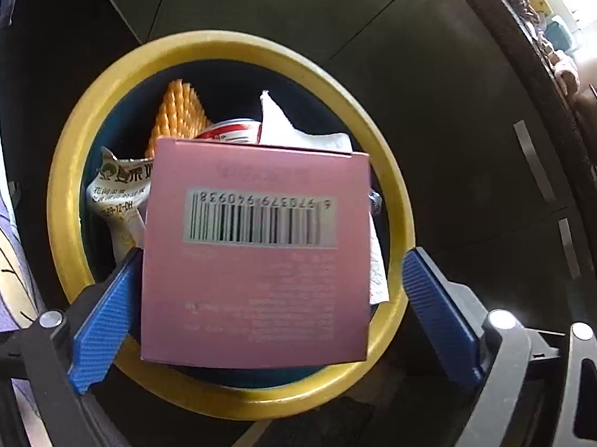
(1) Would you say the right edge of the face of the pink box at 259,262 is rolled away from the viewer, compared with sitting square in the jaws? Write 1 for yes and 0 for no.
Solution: 1
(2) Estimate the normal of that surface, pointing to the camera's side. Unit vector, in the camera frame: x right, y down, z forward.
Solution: x=0.24, y=-0.10, z=-0.97
